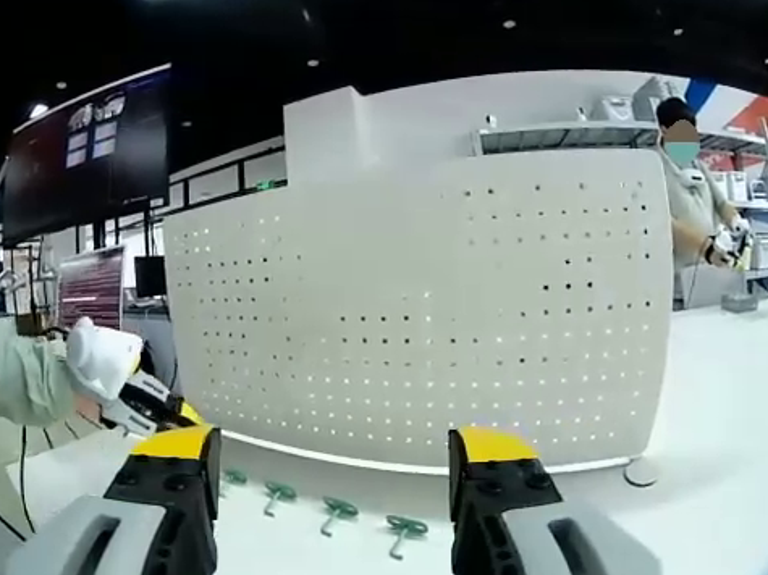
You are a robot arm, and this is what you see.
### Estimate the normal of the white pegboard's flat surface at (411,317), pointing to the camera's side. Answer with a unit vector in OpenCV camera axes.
(-0.27, 0.12, -0.95)

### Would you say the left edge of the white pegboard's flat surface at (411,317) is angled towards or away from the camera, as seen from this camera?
away

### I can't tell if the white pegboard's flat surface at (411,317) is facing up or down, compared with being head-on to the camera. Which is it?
down

